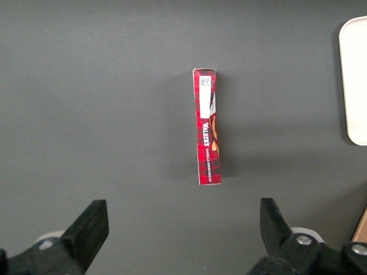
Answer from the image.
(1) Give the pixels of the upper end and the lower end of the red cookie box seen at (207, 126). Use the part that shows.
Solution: (204, 68) and (209, 184)
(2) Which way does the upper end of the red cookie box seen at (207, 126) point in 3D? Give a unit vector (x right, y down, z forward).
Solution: x=-0.07, y=-0.91, z=-0.40
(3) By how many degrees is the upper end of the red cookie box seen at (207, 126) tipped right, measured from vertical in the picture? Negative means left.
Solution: -2
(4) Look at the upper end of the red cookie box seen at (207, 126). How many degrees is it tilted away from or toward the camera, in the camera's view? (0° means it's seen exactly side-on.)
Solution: Toward by 23°.
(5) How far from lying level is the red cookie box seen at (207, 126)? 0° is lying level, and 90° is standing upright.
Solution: 11°.
